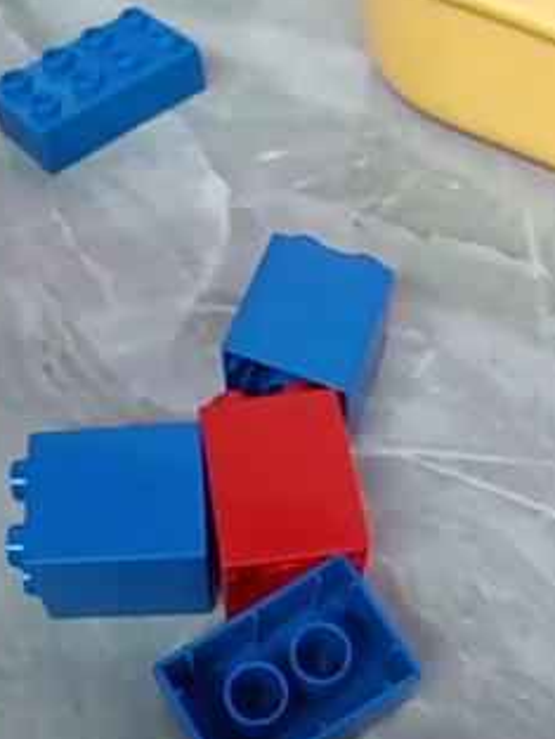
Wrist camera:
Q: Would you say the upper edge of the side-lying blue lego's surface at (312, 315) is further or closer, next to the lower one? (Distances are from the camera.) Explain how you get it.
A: Normal (right, down, forward): (0.02, -0.56, -0.83)
Result: further
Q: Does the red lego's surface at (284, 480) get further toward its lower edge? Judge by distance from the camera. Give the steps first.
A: Normal (right, down, forward): (0.01, -0.56, -0.83)
Result: nope
